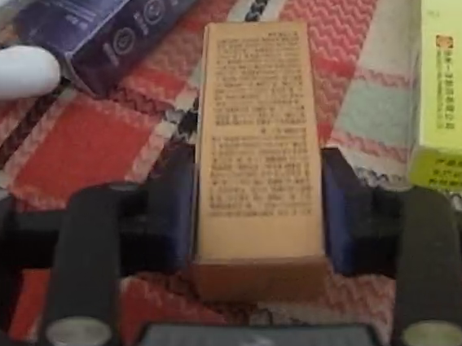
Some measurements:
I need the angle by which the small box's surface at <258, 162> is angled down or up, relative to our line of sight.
34° up
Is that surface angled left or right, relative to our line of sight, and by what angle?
5° left
